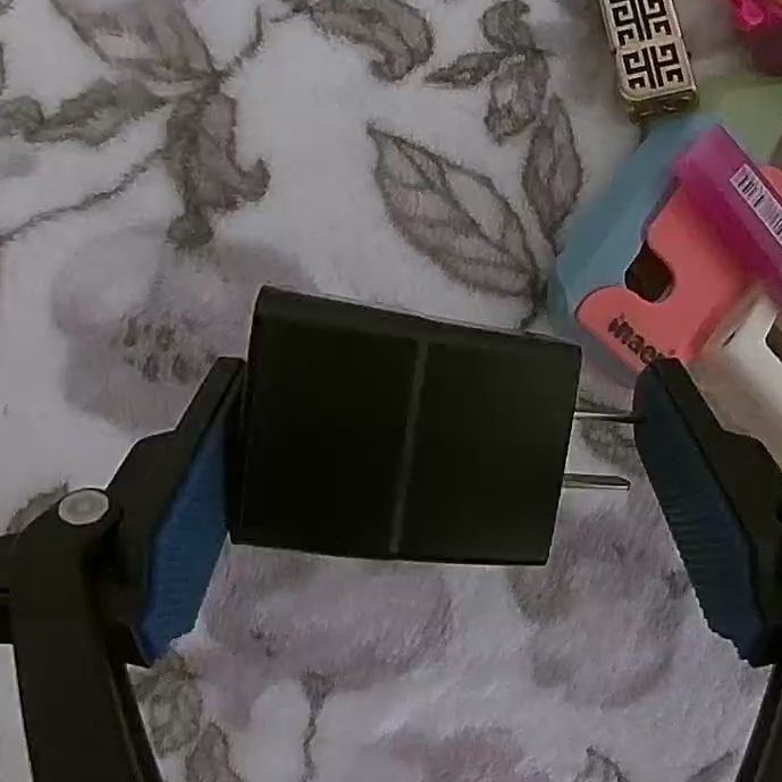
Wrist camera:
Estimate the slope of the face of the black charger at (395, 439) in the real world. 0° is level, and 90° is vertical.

8 deg

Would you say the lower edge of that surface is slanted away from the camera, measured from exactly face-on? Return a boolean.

True

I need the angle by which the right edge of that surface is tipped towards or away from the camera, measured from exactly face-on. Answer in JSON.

{"direction": "away", "degrees": 5}

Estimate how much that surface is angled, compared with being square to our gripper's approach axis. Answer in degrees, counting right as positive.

8

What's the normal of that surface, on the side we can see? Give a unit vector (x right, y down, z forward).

[0.08, 0.18, -0.98]

